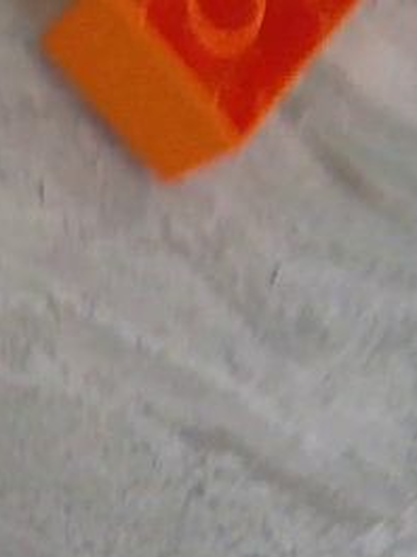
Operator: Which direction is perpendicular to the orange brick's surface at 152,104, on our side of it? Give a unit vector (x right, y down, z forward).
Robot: [-0.52, 0.66, -0.54]
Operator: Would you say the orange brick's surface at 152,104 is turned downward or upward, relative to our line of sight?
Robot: down
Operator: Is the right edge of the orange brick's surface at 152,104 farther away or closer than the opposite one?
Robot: closer
